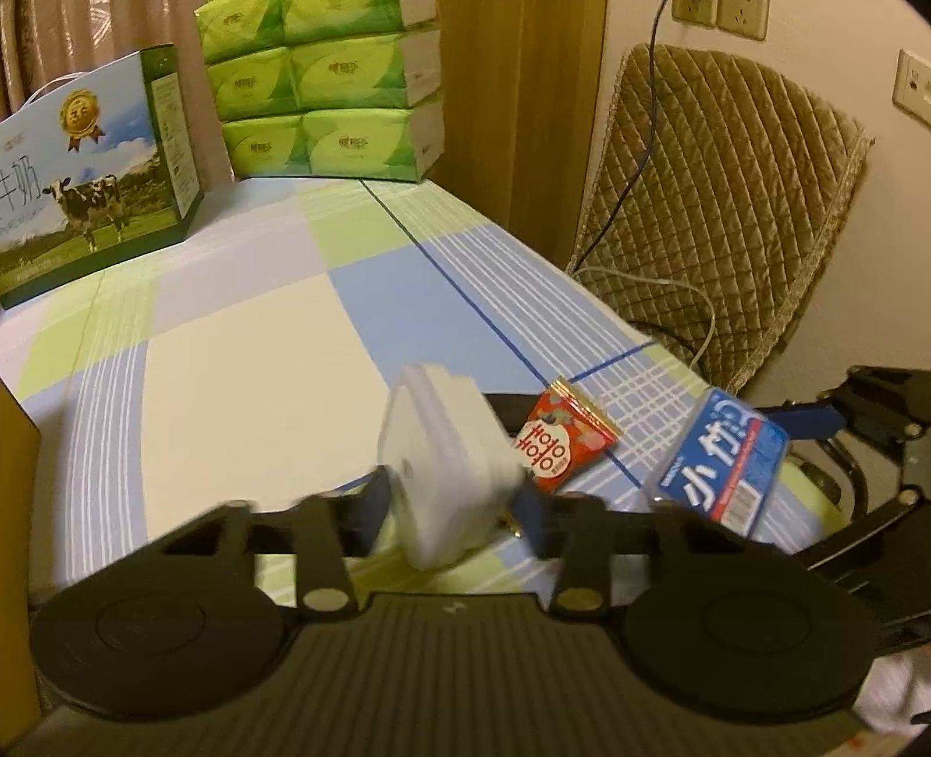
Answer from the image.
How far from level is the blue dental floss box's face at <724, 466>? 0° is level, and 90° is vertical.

2 degrees

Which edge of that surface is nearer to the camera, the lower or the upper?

Lower

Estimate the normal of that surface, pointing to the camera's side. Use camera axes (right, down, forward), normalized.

(0.01, -0.70, -0.72)

